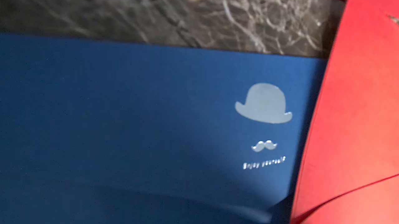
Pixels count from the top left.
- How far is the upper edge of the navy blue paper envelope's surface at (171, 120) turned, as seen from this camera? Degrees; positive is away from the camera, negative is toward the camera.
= -7
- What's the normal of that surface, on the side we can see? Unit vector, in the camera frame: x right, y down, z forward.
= [0.01, 0.08, -1.00]
